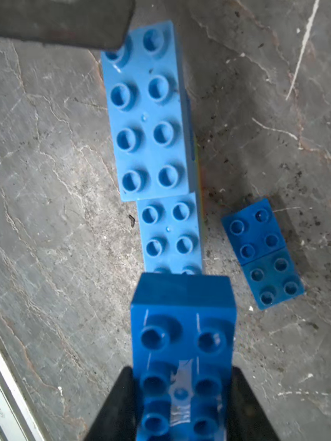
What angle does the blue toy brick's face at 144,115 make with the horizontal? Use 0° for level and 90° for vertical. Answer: 3 deg.
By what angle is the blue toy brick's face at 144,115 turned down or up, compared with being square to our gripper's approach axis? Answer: Up by 16 deg.
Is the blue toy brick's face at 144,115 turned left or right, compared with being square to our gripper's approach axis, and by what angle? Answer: Left by 5 deg.
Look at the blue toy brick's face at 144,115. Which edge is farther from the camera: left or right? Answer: Left.
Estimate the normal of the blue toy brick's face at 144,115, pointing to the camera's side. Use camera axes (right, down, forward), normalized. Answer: x=-0.17, y=0.14, z=-0.97
